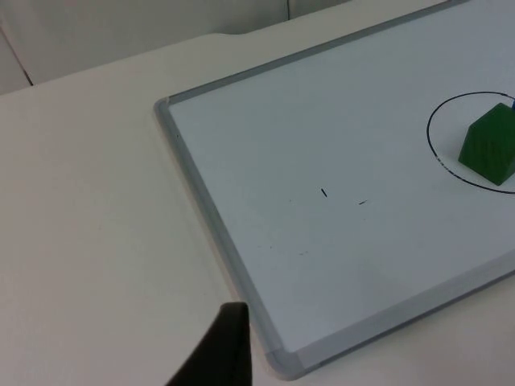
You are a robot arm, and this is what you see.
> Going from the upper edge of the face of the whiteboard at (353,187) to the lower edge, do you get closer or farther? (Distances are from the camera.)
Closer
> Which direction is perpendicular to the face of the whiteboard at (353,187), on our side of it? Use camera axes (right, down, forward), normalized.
[-0.10, -0.66, -0.75]
